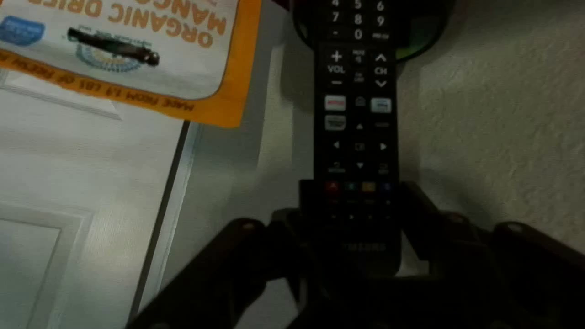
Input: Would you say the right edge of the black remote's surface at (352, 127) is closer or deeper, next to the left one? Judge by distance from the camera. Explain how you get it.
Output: Normal (right, down, forward): [0.12, -0.16, -0.98]
Result: deeper
